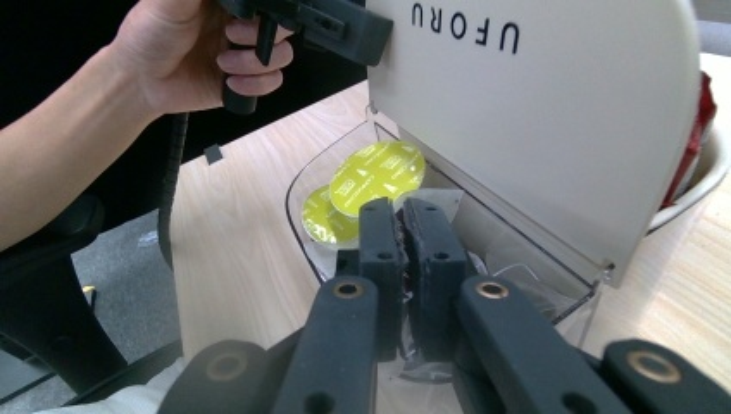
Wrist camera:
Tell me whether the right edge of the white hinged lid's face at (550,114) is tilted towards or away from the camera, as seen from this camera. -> Towards the camera
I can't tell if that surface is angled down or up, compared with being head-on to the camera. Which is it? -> Down
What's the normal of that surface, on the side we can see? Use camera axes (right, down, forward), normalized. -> x=-0.89, y=0.33, z=-0.32
